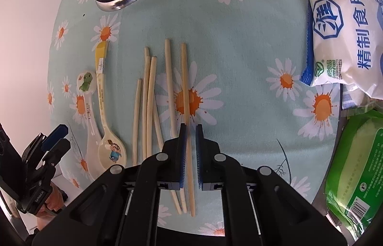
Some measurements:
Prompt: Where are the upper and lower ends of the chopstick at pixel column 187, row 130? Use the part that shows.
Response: column 183, row 42 and column 192, row 216

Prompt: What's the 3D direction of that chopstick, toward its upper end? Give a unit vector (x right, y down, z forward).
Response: (-0.05, -0.97, -0.23)

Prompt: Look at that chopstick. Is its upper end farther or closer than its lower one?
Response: closer

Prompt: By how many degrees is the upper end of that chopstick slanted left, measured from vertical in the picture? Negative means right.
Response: 3

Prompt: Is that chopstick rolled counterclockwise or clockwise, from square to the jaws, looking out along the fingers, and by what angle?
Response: 3° counterclockwise

